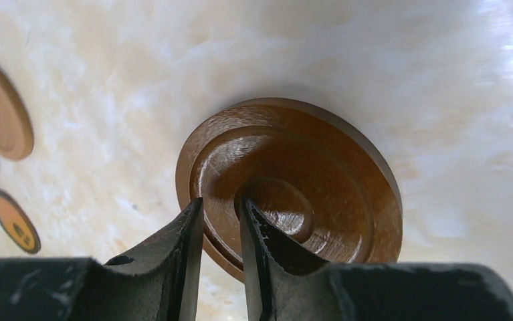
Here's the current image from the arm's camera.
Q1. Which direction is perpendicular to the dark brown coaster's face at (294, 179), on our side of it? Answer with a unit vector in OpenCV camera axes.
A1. (-0.38, 0.38, -0.84)

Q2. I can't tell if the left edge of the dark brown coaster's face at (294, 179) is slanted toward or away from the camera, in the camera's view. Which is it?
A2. Away.

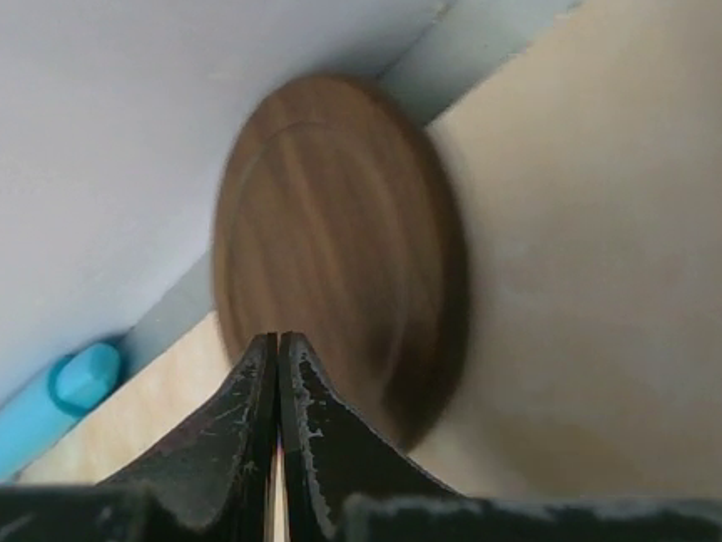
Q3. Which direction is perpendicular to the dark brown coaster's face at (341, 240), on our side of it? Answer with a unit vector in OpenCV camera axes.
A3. (-0.77, 0.07, -0.64)

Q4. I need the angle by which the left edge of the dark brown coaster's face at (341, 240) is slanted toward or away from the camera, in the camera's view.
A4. 52 deg away.

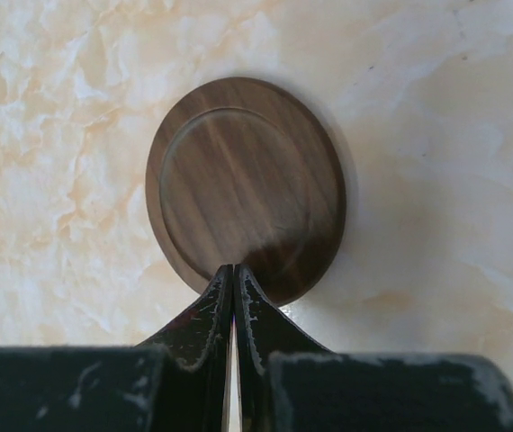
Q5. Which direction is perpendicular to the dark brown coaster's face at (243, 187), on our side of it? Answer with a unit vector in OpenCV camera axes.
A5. (-0.52, 0.15, -0.84)

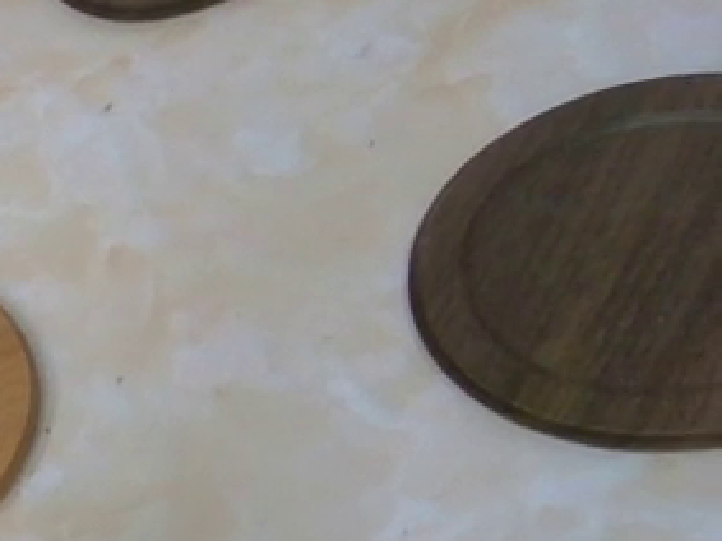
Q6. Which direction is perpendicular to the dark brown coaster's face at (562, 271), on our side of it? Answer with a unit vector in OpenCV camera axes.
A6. (-0.06, -0.49, -0.87)

